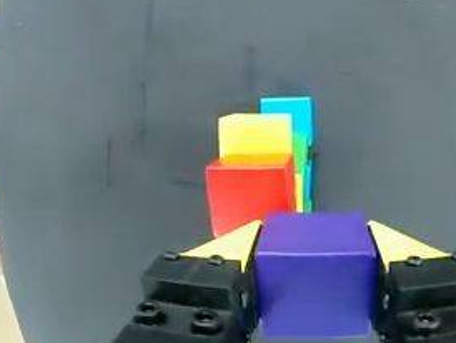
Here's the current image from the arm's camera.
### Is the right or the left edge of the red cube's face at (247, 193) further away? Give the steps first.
Normal (right, down, forward): [-0.23, 0.19, -0.95]
Result: the left edge

